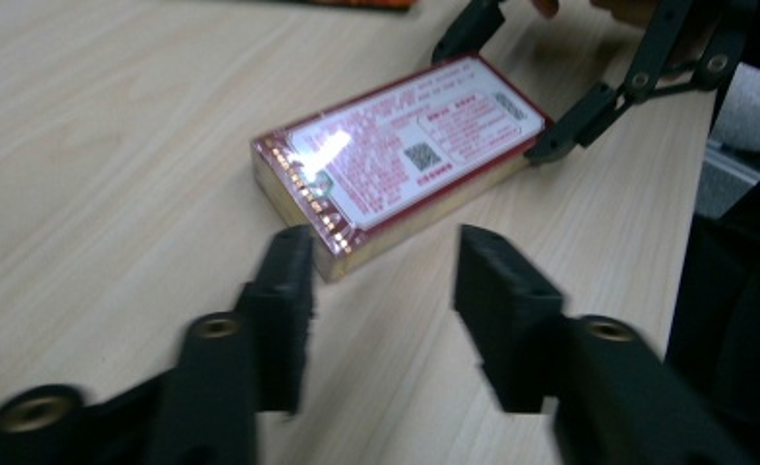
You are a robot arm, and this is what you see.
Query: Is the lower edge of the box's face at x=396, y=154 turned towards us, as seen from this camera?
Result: Yes.
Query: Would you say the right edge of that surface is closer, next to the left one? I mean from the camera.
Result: No.
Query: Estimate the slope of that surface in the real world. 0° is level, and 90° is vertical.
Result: 2°.
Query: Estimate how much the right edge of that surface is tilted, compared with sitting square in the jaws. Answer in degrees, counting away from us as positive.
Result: 7
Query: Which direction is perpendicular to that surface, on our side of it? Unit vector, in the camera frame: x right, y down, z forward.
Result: [0.19, -0.46, -0.87]
